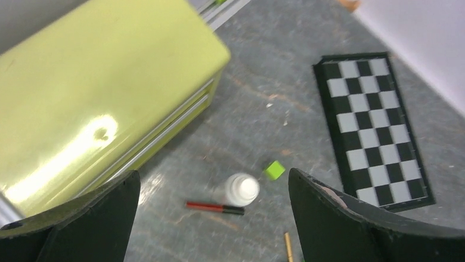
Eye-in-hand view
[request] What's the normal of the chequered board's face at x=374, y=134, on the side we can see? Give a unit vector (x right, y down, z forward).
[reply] (0.22, -0.26, -0.94)
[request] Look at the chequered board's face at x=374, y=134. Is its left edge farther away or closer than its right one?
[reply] closer
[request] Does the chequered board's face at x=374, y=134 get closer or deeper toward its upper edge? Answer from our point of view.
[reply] deeper
